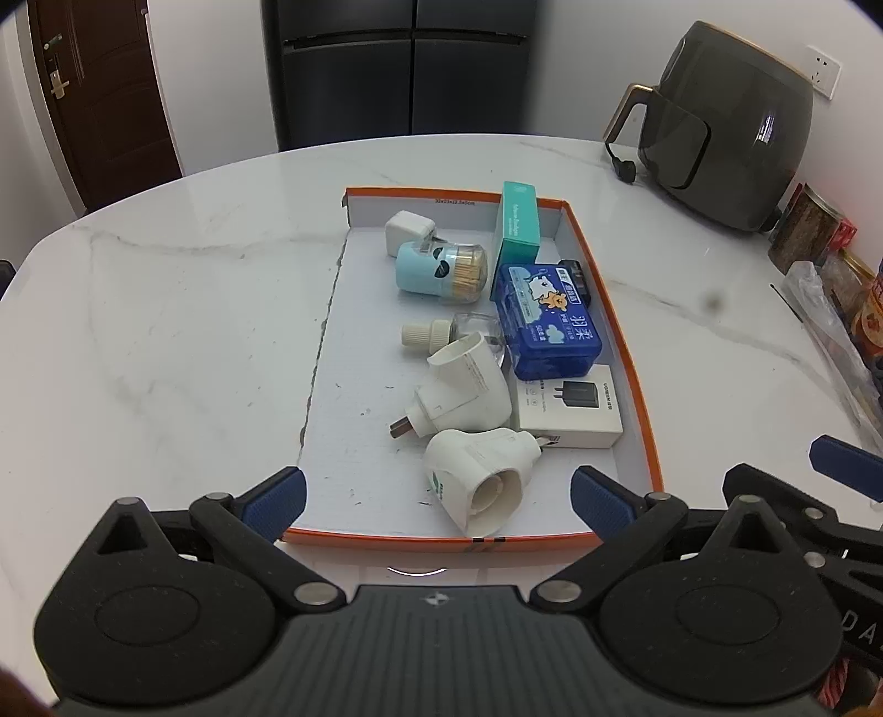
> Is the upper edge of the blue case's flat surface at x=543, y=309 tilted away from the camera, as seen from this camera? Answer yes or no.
yes
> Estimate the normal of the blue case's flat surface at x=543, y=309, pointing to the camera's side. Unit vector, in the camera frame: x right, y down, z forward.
(0.05, -0.62, -0.78)
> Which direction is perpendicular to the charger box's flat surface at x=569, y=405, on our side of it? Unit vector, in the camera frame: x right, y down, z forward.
(0.08, -0.58, -0.81)
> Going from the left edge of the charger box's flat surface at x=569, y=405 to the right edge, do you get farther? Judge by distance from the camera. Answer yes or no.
yes
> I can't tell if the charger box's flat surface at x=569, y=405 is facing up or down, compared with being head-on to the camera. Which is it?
up
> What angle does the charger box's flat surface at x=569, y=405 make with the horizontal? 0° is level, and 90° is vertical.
2°
